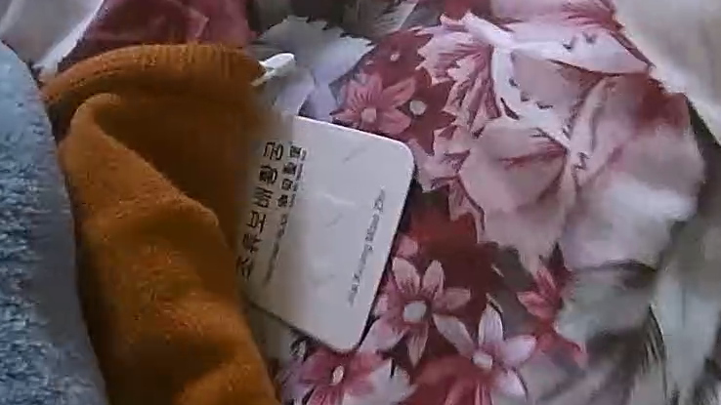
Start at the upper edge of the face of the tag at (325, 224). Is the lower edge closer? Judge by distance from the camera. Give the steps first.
Normal (right, down, forward): x=-0.20, y=-0.33, z=-0.92
Result: yes
